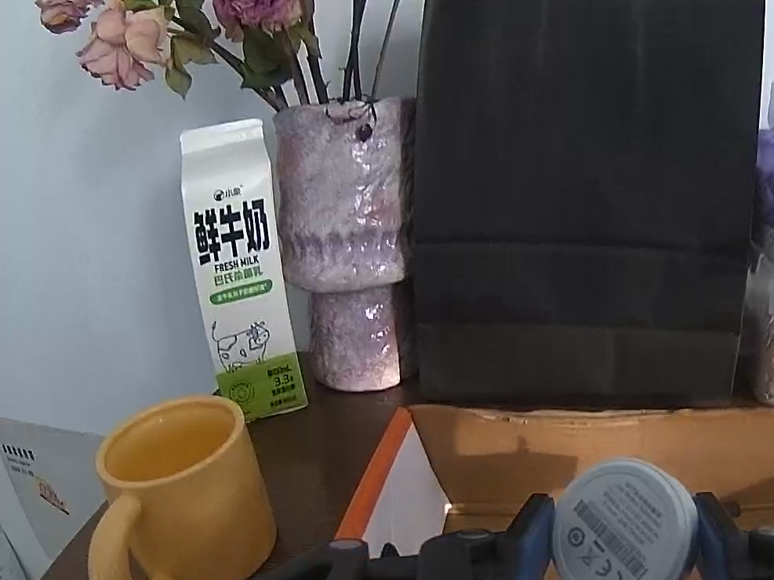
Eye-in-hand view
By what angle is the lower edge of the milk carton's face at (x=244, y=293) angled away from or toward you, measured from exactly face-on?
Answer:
away from me by 12°
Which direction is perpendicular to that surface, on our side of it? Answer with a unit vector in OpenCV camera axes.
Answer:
x=0.32, y=0.21, z=-0.92
